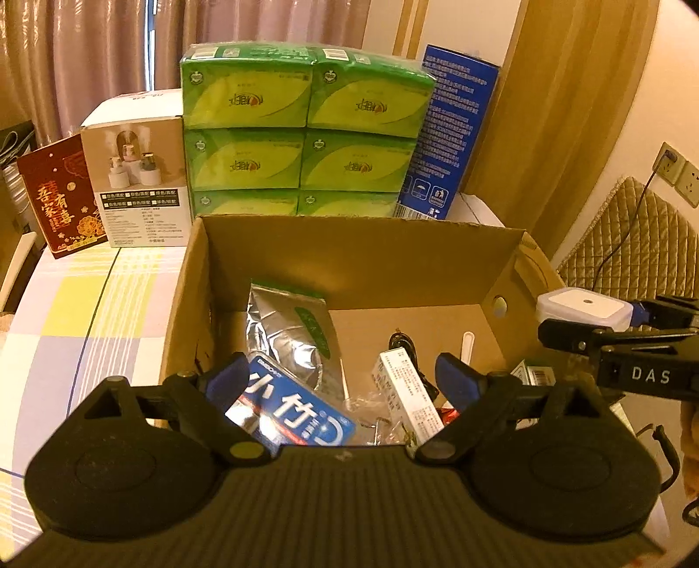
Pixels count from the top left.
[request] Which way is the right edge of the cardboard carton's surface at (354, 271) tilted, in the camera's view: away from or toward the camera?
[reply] Away.
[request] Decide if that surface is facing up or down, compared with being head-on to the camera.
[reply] Down.
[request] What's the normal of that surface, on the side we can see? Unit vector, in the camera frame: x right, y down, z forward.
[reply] x=0.17, y=0.74, z=-0.65
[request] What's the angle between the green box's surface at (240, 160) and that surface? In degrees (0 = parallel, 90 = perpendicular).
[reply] 3 deg.
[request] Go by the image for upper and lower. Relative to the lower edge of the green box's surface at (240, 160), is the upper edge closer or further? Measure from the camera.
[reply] Closer.
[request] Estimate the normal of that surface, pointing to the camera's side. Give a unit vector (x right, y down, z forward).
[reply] x=0.21, y=0.76, z=-0.62
